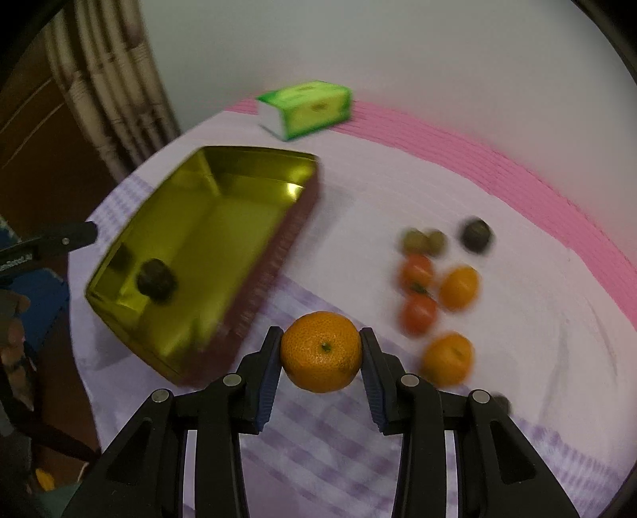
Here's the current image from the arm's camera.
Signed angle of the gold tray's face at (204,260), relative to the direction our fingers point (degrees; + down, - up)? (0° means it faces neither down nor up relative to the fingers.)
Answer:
-44
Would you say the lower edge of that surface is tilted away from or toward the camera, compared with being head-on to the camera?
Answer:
toward
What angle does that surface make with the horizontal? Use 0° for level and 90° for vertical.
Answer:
1 degree
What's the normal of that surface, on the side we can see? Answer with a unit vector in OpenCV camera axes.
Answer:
(-0.06, -0.53, -0.84)
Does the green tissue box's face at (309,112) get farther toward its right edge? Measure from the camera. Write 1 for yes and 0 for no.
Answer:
1
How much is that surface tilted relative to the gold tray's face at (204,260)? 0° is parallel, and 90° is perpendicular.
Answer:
88 degrees
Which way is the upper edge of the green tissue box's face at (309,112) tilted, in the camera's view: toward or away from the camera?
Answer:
toward
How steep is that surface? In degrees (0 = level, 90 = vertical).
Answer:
89 degrees
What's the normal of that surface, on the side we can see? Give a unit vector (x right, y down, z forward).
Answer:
(0.57, 0.65, -0.49)
